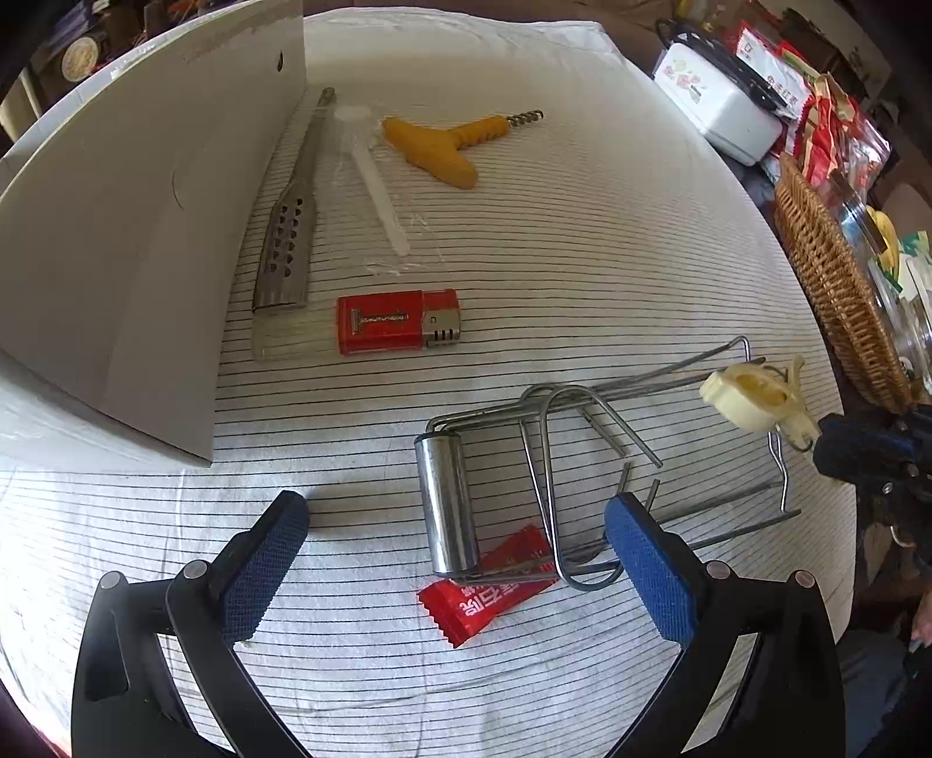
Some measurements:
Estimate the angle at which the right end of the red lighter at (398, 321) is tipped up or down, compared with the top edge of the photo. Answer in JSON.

{"direction": "up", "degrees": 4}

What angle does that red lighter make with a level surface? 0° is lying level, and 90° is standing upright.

1 deg.

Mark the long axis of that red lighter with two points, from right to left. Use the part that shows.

(459, 317) and (337, 326)

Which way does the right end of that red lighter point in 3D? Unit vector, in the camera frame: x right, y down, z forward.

[0.97, -0.09, 0.23]

